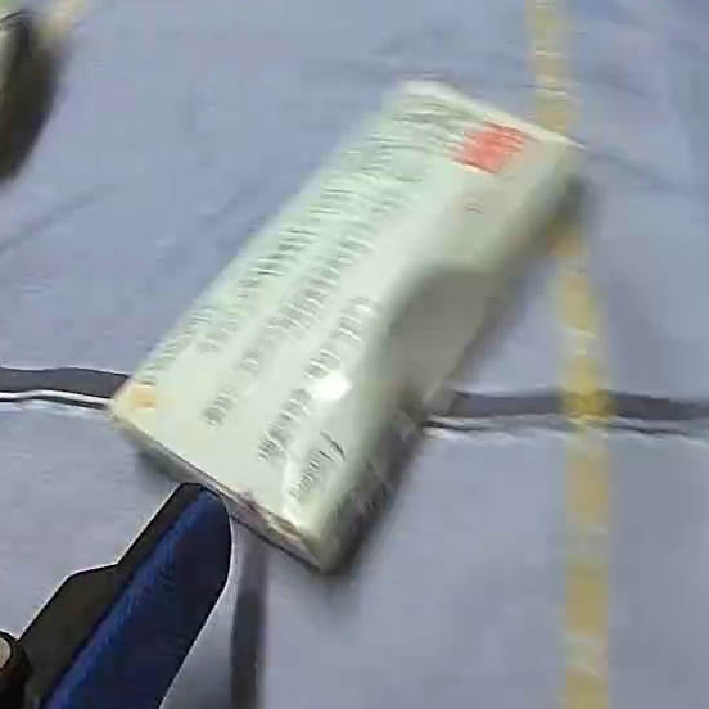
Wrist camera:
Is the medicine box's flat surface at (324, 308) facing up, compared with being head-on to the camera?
Yes.
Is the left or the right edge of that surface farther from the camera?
Left.
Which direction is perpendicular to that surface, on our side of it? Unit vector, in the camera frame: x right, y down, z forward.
x=-0.11, y=-0.54, z=-0.84
